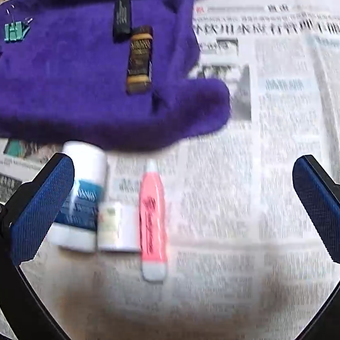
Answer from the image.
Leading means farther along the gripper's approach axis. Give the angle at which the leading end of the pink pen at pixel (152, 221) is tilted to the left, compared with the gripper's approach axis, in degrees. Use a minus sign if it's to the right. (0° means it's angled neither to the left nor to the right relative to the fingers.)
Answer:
4
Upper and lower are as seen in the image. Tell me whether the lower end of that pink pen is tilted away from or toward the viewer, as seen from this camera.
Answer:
toward
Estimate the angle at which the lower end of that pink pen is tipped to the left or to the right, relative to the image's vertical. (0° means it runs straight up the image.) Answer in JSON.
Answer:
{"direction": "right", "degrees": 1}
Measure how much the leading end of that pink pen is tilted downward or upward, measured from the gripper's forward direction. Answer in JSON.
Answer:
{"direction": "up", "degrees": 37}
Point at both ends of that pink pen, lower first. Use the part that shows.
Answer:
(154, 281) and (152, 159)
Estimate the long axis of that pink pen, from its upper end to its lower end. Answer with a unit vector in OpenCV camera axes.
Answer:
x=0.03, y=0.94, z=-0.33
